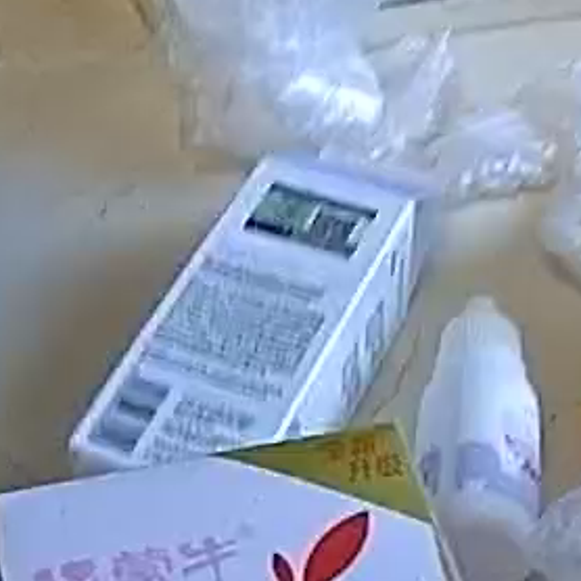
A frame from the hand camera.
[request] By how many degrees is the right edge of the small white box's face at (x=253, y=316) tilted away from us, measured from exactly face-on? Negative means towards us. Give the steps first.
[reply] Normal (right, down, forward): (-0.02, -0.67, -0.74)
Result: -4
